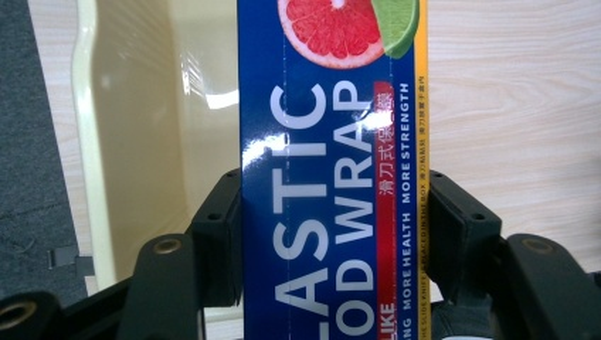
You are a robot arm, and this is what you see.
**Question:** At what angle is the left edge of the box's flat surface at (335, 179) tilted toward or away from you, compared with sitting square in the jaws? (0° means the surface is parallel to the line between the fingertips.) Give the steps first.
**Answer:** Normal (right, down, forward): (0.02, 0.03, -1.00)
Line between the fingertips: (1.00, 0.00, 0.00)
Result: Toward by 1 degree.

